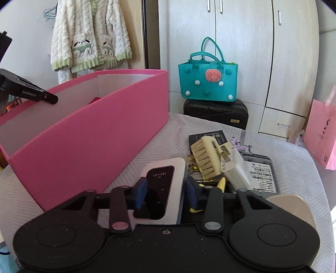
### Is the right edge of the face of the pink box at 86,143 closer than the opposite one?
Nope

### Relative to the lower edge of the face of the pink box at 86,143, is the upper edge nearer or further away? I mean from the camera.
Nearer

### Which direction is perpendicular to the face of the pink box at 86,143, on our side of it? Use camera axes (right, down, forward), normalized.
(0.91, 0.22, -0.34)

